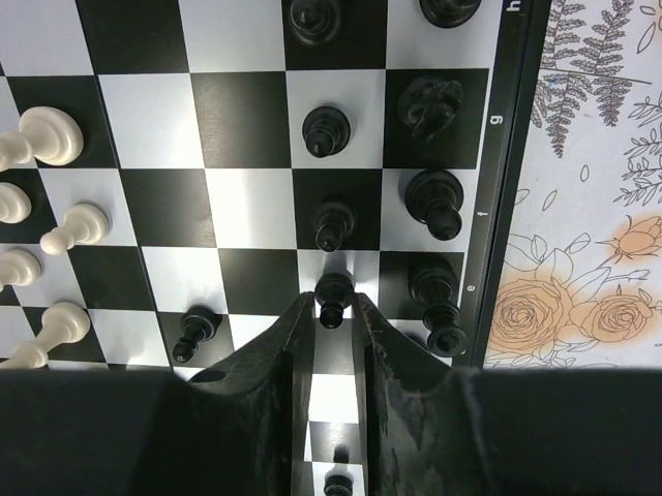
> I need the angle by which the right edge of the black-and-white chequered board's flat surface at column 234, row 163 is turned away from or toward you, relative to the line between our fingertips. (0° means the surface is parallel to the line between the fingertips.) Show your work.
Normal (right, down, forward): (-0.09, 0.44, -0.90)
Line between the fingertips: (1.00, -0.01, -0.01)
Result: Toward by 5°.
